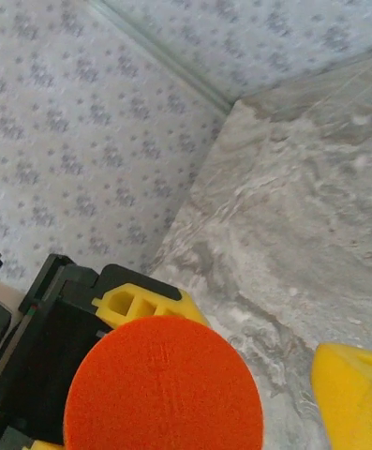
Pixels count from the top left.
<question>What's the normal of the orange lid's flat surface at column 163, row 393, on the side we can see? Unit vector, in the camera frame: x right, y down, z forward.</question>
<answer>[0.13, -0.46, -0.88]</answer>
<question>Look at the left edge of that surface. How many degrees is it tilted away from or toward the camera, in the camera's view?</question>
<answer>5 degrees toward</answer>
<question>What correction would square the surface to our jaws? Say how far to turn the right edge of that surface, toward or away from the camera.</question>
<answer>turn it 3 degrees toward the camera</answer>
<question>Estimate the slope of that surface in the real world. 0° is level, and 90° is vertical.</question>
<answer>58 degrees</answer>
